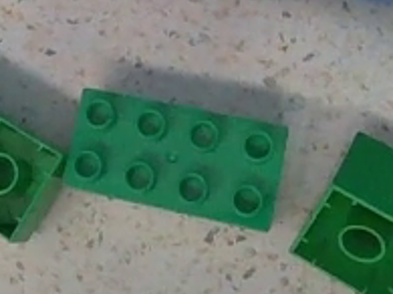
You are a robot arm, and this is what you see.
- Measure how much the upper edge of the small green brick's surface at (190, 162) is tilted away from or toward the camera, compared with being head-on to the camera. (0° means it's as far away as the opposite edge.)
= 5 degrees away.
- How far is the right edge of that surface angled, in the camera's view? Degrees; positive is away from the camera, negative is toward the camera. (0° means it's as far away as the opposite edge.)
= -4
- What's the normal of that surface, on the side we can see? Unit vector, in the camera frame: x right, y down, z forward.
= (-0.06, -0.10, -0.99)
